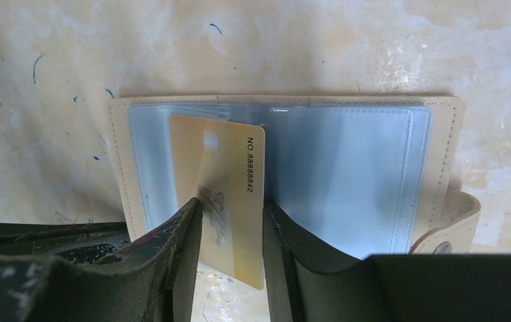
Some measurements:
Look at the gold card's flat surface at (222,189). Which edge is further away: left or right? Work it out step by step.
Normal (right, down, forward): x=-0.50, y=0.31, z=-0.81
Result: the left edge
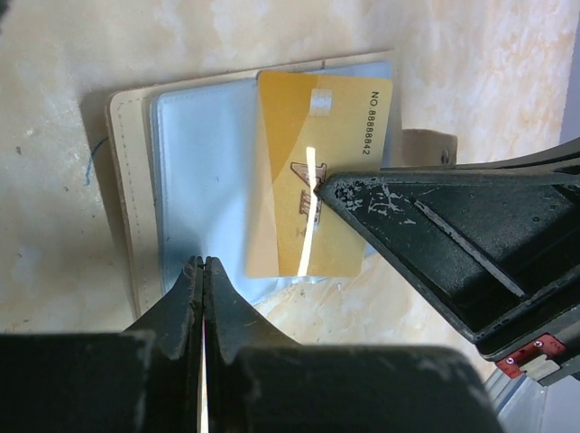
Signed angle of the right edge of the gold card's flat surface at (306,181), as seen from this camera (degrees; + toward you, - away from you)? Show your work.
Normal (right, down, forward): x=0.25, y=0.28, z=-0.93
Result: -17
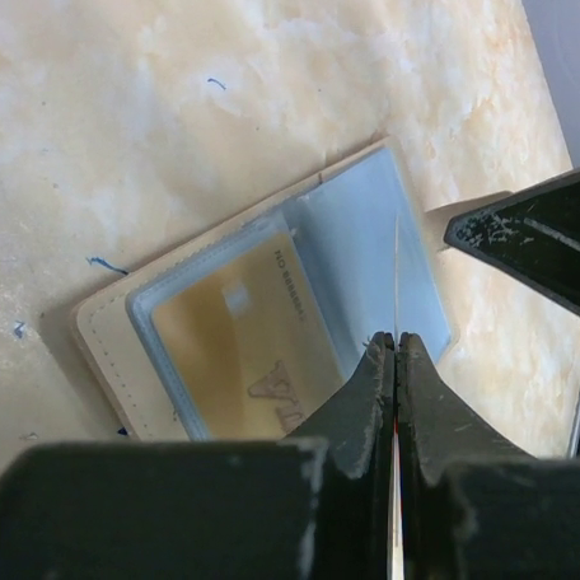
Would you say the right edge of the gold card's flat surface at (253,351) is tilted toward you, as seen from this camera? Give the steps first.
Normal (right, down, forward): x=0.73, y=-0.04, z=-0.69
Result: no
